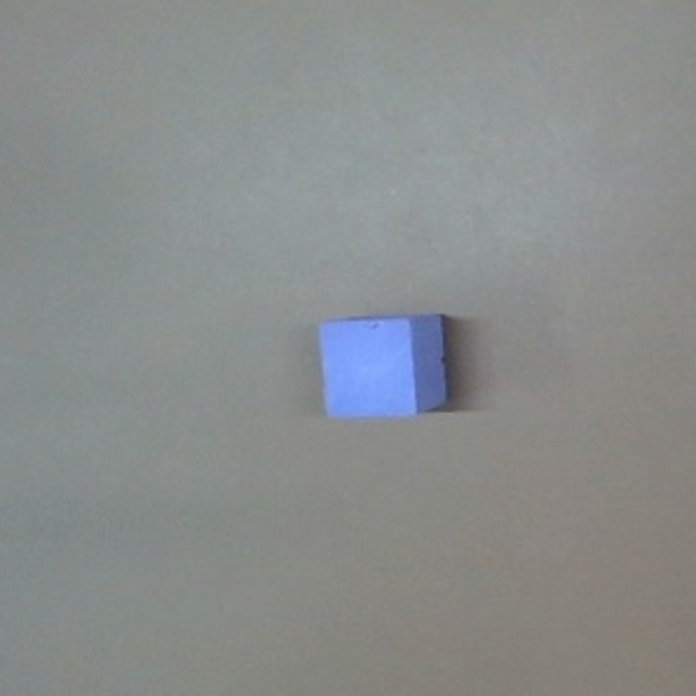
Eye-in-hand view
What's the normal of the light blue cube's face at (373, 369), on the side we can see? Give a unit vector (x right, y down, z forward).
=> [-0.39, 0.10, -0.92]
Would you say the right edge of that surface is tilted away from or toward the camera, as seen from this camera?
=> Toward.
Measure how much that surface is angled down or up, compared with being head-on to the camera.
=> 8 degrees down.
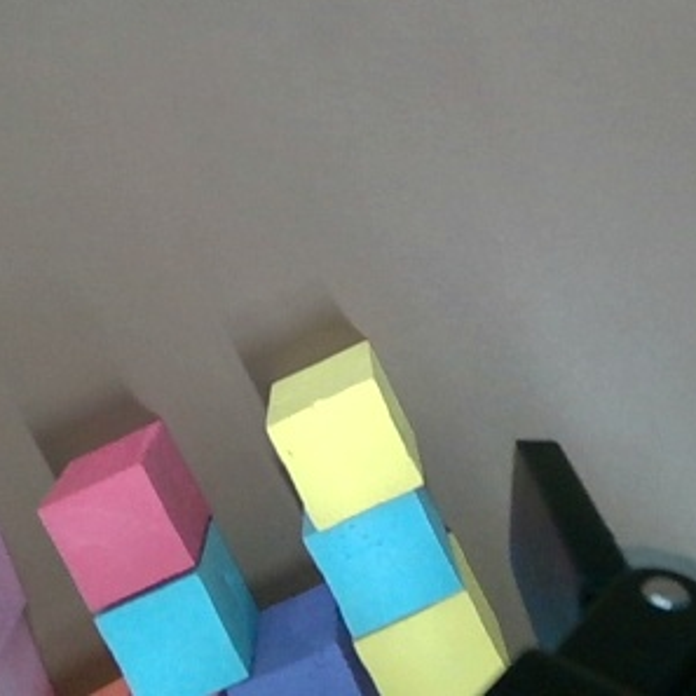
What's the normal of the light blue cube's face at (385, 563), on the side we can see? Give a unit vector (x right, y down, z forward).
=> [0.02, 0.30, -0.96]
